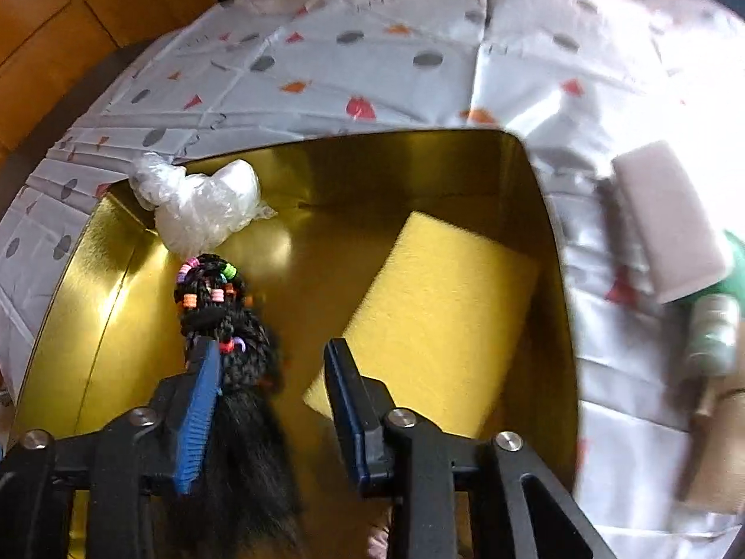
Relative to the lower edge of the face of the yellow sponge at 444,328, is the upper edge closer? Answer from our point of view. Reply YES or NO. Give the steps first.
Normal (right, down, forward): x=-0.09, y=-0.41, z=-0.91
Result: NO
